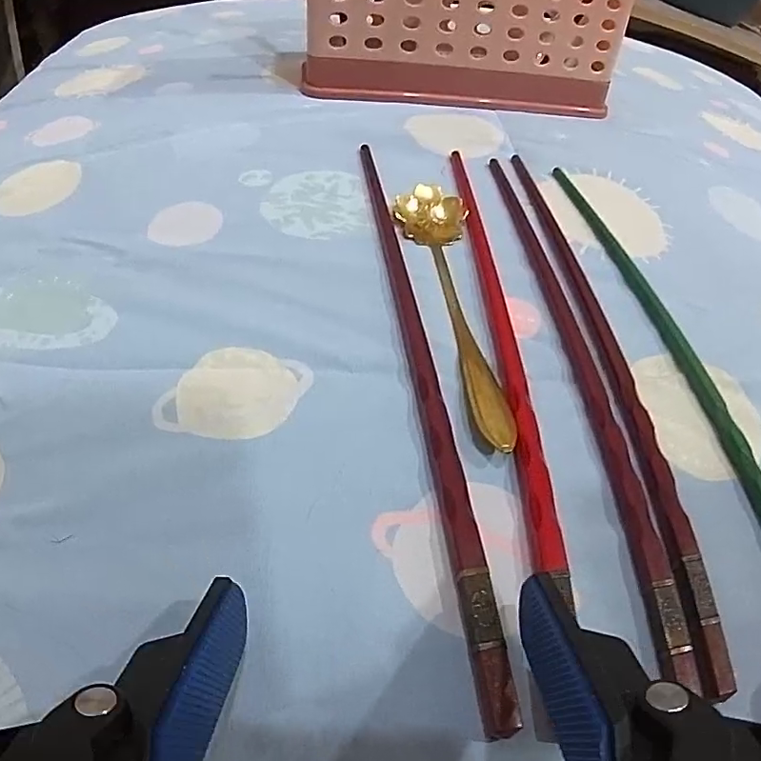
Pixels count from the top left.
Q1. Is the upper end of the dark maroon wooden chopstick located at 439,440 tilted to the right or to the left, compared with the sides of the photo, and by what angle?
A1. Left by 14°.

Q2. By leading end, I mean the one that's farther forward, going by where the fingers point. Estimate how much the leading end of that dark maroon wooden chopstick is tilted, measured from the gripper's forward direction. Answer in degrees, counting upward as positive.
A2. 40

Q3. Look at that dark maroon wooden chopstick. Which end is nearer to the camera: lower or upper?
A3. Lower.

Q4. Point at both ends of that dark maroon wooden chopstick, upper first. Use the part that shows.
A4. 362,145 and 506,737

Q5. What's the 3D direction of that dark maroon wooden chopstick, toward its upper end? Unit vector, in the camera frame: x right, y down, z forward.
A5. (-0.15, -0.77, 0.62)

